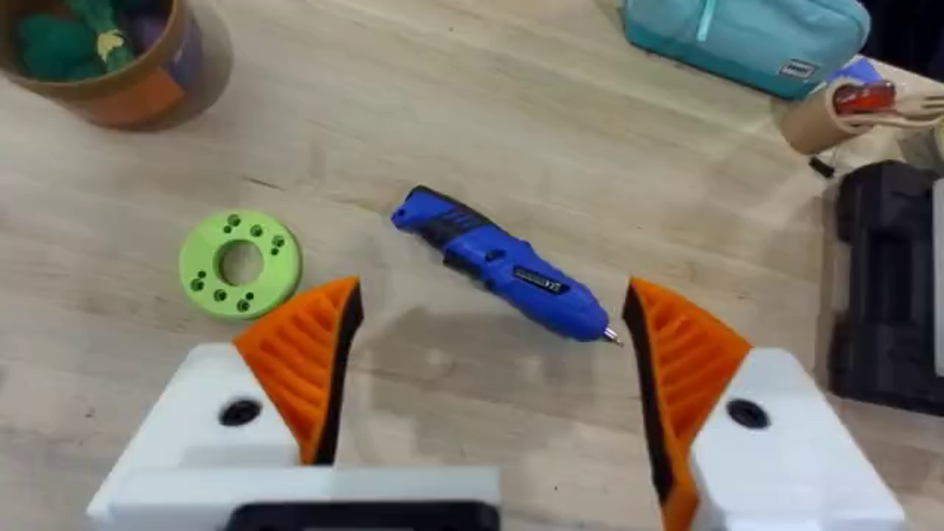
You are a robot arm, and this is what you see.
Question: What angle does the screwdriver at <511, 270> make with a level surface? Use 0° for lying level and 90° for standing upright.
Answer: 6 deg

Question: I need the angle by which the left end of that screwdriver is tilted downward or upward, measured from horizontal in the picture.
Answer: 35 deg upward

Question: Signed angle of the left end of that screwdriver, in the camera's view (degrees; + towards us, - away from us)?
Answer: -1

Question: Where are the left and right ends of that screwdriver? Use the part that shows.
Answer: <404, 196> and <621, 346>

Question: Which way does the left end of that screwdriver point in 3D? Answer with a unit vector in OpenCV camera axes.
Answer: x=-0.82, y=-0.57, z=0.09

